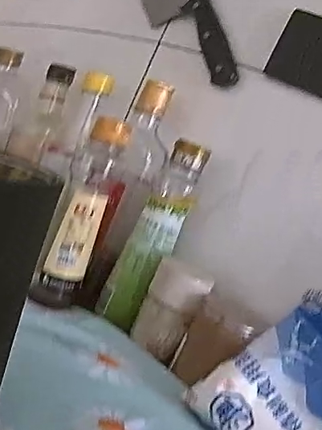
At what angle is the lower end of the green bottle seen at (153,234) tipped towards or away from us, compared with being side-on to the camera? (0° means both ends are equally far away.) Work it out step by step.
Ends: lower (108,324); upper (200,146)
Axis, upper to lower (right, down, forward): x=-0.45, y=0.89, z=0.03
Result: 4 deg away
